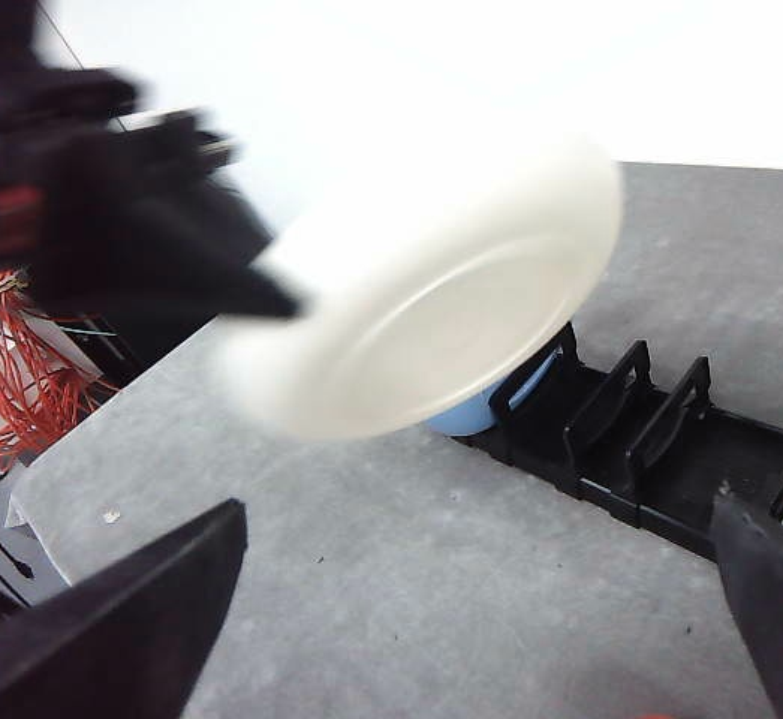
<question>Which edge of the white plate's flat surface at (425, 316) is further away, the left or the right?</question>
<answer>the right edge</answer>
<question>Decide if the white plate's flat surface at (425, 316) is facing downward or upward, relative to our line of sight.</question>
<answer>downward</answer>
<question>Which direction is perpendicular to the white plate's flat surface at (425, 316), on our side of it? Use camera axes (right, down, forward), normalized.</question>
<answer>[0.48, 0.70, -0.52]</answer>
